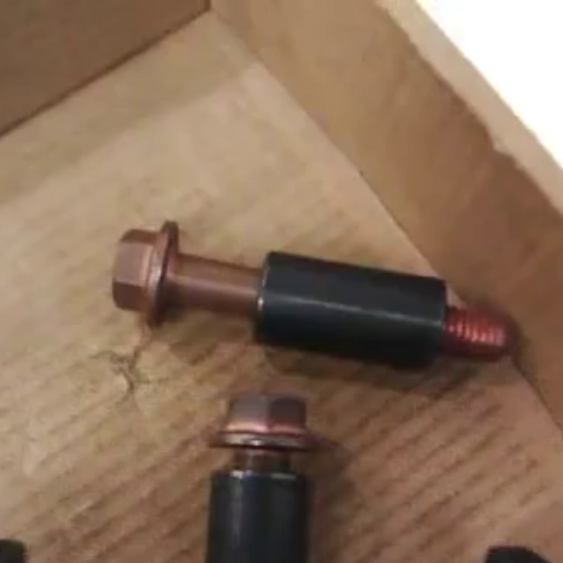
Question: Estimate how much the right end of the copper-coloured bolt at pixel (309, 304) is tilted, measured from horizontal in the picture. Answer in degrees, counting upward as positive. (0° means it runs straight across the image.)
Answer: -11

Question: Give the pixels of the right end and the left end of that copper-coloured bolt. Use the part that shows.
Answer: (509, 342) and (115, 267)

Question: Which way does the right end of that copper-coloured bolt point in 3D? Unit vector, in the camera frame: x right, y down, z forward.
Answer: [0.98, 0.19, -0.02]

